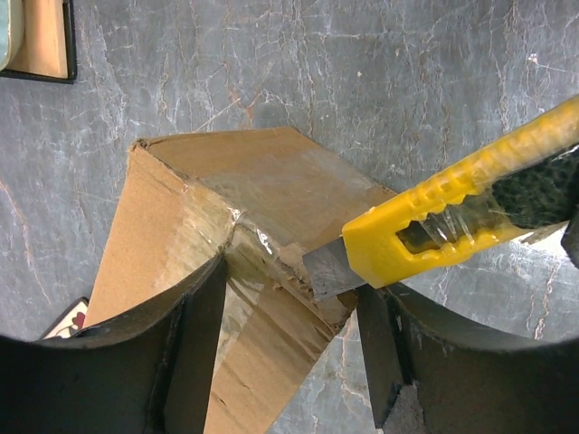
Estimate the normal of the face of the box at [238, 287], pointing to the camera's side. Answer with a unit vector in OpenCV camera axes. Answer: x=-0.38, y=0.23, z=-0.90
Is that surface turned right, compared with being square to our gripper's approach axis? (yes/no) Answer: No.
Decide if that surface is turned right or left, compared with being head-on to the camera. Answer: Left.
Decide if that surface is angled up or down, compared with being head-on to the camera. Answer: Down.
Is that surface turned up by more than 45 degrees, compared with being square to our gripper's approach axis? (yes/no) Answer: No.
